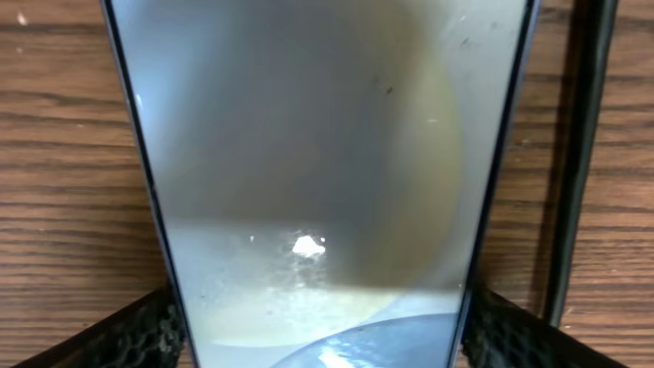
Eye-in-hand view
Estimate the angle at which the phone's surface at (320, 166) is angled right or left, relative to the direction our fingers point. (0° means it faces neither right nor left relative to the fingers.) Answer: 1 degree right.
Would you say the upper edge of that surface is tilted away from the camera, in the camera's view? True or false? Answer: False.
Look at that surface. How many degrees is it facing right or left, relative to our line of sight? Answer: 1 degree left.
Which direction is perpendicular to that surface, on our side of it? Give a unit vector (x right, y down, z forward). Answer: (0.01, 0.38, -0.92)
